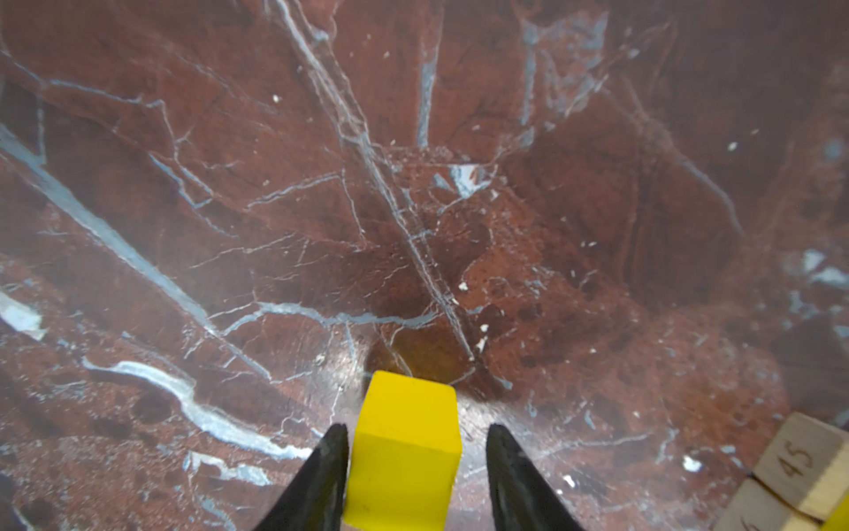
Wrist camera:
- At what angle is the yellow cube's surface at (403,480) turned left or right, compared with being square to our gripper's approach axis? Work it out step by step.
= Normal (right, down, forward): x=-0.04, y=0.13, z=-0.99
Fingers: x=-0.04, y=-0.44, z=0.89
Result: Left by 5 degrees.
